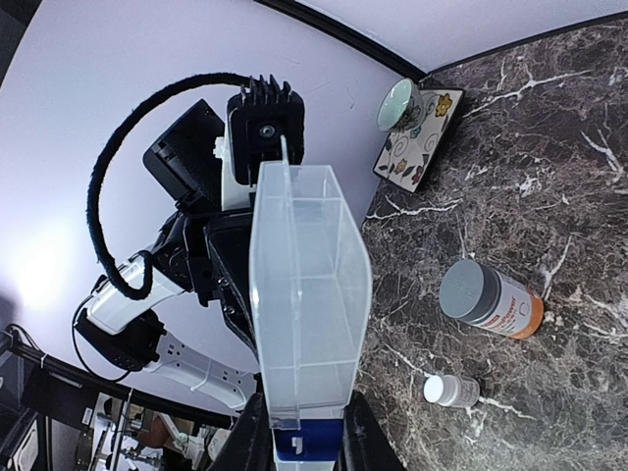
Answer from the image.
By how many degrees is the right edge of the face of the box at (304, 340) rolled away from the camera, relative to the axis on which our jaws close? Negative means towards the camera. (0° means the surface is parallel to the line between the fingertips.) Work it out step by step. Normal (right, down, forward): [0.12, 0.37, -0.92]
Line between the fingertips: [1.00, -0.01, 0.02]
Result: 6
